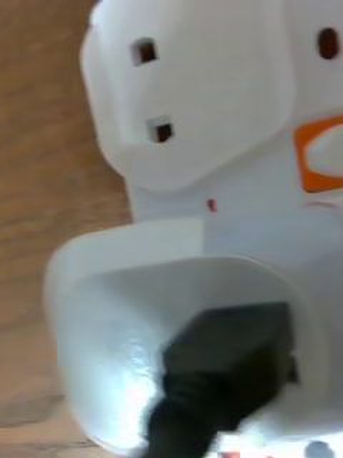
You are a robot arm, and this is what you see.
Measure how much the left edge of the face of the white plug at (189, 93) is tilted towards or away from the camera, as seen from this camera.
Away by 13°
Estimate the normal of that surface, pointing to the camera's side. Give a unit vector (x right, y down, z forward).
[-0.26, 0.11, -0.96]
